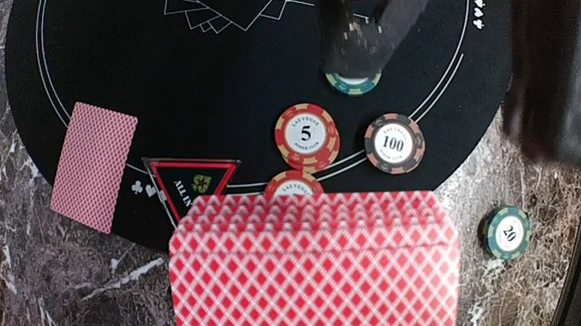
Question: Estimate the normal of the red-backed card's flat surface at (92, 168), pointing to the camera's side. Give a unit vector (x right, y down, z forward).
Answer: (-0.03, -0.09, -1.00)

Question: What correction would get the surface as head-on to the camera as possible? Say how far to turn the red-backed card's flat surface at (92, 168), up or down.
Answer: turn it down by 5°

